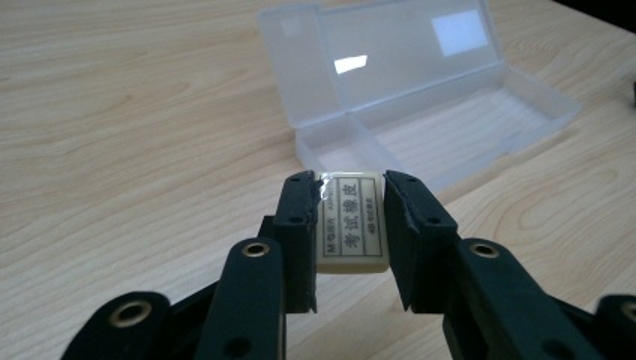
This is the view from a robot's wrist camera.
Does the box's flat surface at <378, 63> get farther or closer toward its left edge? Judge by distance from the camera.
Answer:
closer
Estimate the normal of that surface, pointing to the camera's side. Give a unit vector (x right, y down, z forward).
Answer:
(0.44, 0.00, -0.90)
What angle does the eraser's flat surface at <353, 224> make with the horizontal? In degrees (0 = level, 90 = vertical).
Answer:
7°
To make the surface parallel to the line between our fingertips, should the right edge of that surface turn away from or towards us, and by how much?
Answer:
turn it 6° towards us
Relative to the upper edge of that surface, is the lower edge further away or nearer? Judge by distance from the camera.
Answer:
nearer
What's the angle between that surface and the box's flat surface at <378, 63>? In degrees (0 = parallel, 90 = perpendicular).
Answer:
38°
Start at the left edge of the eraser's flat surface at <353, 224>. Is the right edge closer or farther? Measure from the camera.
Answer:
farther
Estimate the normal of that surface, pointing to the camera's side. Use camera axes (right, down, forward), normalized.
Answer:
(0.11, -0.56, -0.82)
